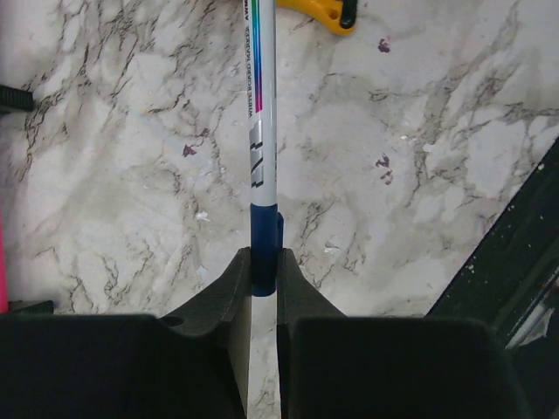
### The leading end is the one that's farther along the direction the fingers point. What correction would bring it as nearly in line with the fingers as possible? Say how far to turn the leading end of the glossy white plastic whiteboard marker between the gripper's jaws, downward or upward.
turn it down by 62 deg

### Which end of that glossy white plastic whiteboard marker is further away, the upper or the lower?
lower

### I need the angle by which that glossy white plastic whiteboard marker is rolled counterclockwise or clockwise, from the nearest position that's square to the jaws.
0 deg

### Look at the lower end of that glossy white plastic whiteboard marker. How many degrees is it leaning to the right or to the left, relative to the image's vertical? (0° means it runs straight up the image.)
right by 1 deg

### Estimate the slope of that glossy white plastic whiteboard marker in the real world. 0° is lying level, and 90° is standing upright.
17 deg

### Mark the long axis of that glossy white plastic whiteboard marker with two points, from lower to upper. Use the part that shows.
(267, 296) and (260, 0)

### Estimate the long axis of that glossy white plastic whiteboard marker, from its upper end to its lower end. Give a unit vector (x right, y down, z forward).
(0.01, 0.93, 0.36)

